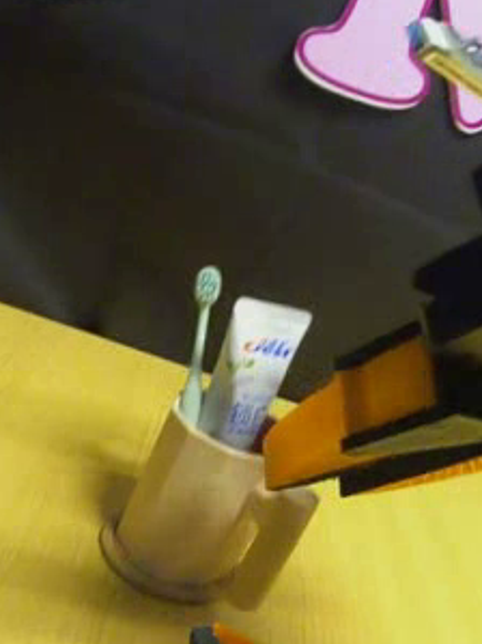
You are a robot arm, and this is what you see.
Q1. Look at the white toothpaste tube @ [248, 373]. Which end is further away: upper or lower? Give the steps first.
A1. Ends: upper [272, 302]; lower [222, 443]
Axis, lower to upper (right, down, forward): (0.28, -0.95, -0.13)
Result: lower

